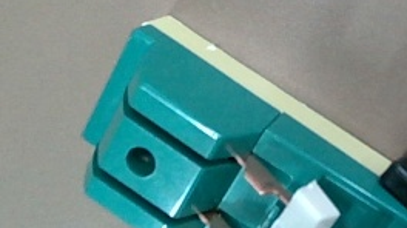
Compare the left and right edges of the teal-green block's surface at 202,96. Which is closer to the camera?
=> left
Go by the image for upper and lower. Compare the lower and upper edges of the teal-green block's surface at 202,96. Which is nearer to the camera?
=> lower
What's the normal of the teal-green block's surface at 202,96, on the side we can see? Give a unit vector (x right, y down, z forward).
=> [0.37, -0.72, -0.58]
